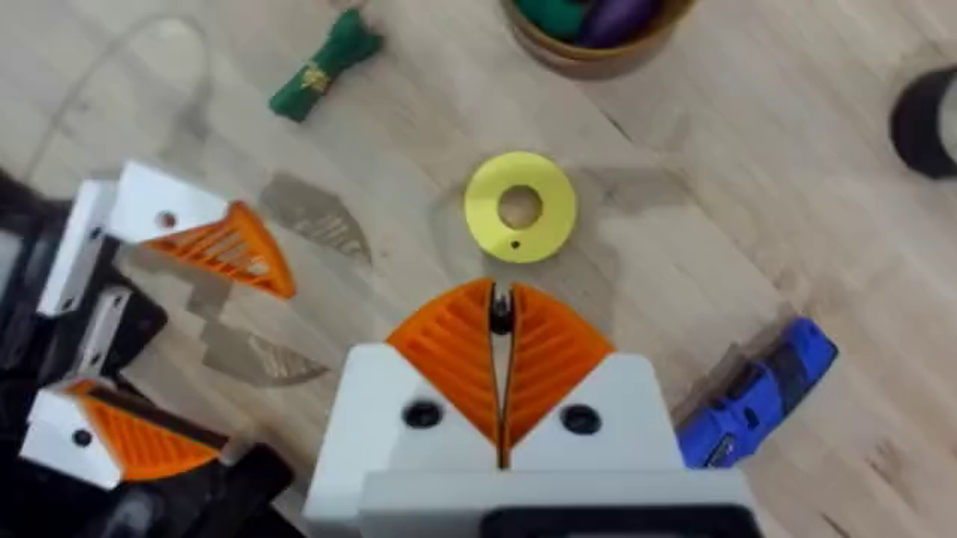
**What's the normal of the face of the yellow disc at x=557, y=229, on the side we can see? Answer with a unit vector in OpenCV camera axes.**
(-0.01, 0.17, -0.99)

